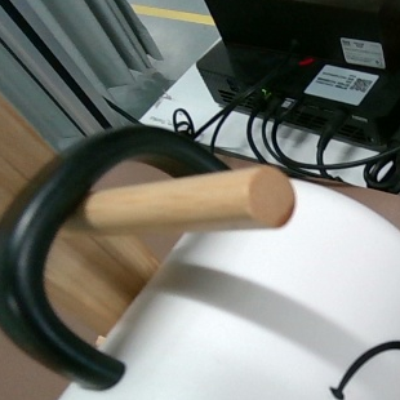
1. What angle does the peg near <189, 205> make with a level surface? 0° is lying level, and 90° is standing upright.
20 degrees
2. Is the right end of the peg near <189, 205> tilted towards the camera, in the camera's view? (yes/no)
yes
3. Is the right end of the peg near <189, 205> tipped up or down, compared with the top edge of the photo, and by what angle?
6 degrees up
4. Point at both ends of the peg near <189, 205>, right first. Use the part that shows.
<295, 194> and <67, 218>
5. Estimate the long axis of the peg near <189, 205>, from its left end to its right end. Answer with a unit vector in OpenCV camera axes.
[0.57, -0.09, -0.82]
